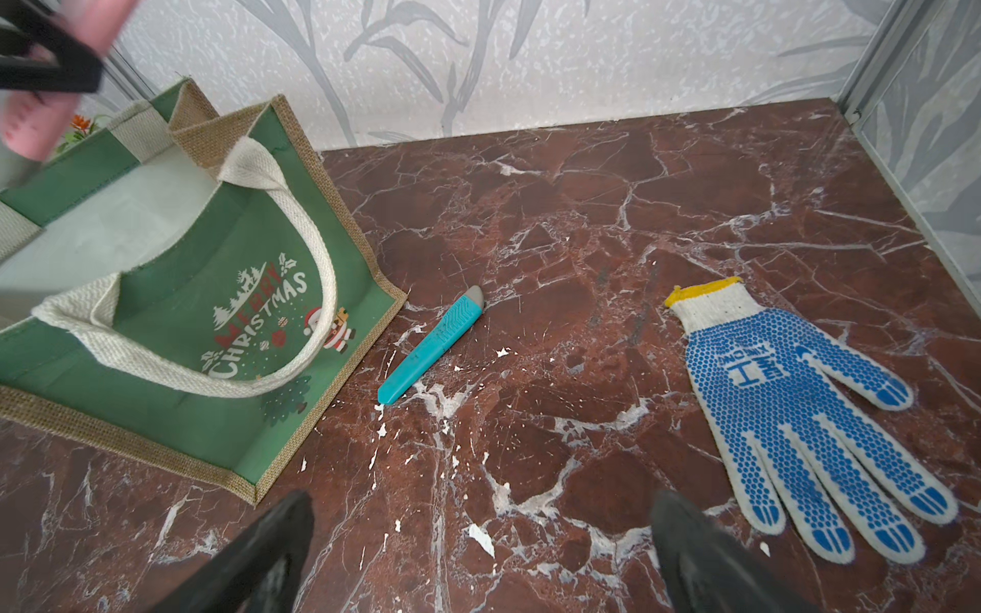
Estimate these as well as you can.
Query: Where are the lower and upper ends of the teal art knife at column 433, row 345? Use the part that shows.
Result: column 379, row 402 and column 484, row 292
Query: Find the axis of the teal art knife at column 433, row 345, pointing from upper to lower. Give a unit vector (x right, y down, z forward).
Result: x=-0.67, y=0.67, z=-0.31
